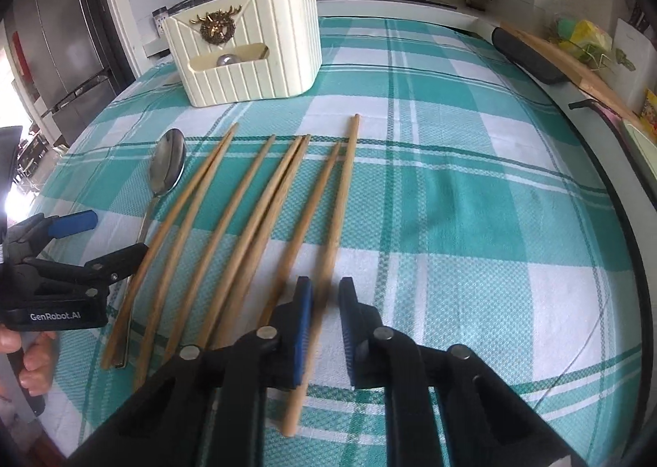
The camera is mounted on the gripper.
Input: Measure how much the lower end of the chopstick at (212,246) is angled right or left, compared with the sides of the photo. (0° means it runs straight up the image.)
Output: left by 25 degrees
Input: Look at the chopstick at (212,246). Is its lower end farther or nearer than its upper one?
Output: nearer
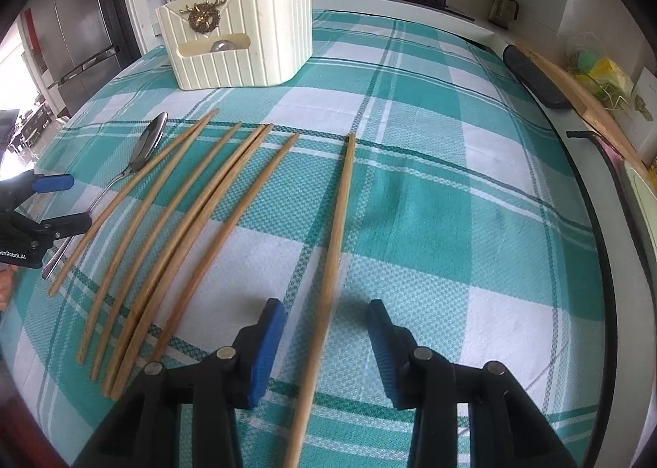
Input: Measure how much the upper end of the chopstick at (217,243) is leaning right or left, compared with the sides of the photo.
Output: right by 32 degrees
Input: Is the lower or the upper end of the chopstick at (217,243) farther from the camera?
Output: upper
